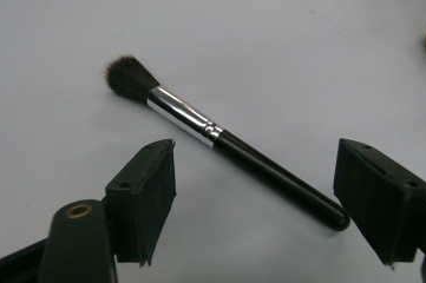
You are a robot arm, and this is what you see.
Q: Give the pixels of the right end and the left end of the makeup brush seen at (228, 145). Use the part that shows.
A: (348, 225) and (109, 65)
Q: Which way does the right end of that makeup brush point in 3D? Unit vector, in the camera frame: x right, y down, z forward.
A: x=0.80, y=0.54, z=-0.27
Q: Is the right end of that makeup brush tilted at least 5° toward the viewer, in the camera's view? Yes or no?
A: yes
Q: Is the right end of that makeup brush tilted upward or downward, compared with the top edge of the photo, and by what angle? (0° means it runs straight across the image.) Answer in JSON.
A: {"direction": "down", "degrees": 34}
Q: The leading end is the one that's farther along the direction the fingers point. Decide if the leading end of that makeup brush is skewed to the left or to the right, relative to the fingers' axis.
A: left
